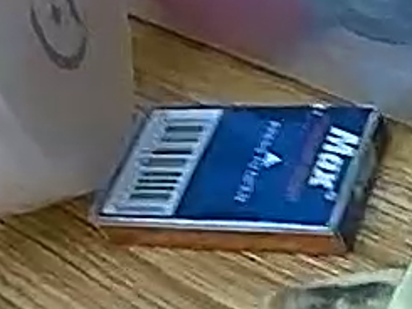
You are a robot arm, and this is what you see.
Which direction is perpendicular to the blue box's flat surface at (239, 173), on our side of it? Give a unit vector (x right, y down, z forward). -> [-0.36, -0.67, -0.65]
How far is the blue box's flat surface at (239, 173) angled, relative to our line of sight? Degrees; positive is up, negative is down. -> 44
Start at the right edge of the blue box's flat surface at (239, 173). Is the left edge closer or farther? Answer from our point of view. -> Farther
